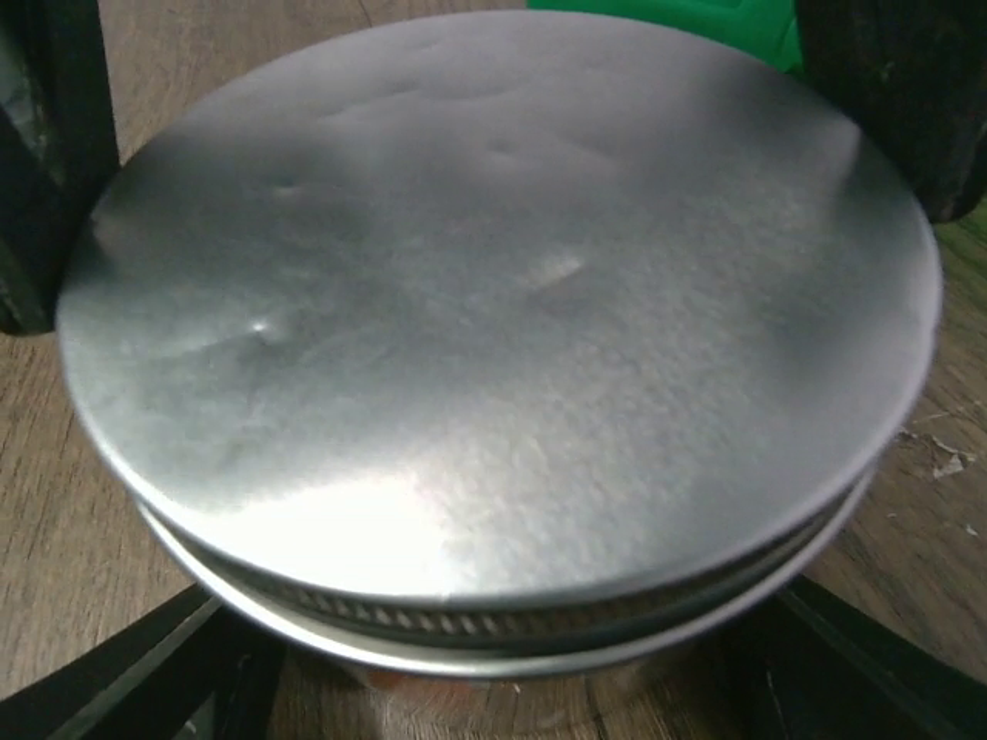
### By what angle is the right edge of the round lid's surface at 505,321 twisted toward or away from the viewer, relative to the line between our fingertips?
Toward the viewer by 2 degrees.

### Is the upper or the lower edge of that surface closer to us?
The lower edge.

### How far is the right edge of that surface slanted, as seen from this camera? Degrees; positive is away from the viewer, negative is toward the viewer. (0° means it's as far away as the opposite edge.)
-2

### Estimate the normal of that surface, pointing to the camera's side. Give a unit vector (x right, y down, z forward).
[-0.04, -0.57, -0.82]

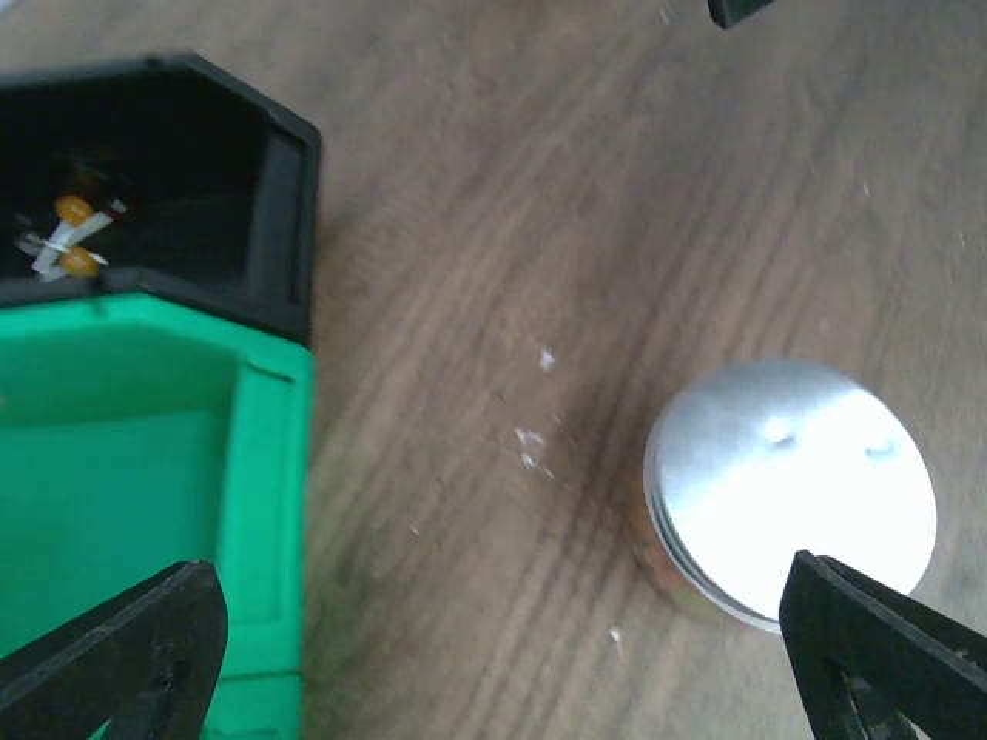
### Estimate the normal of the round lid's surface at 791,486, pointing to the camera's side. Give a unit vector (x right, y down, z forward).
[-0.03, -0.42, -0.91]

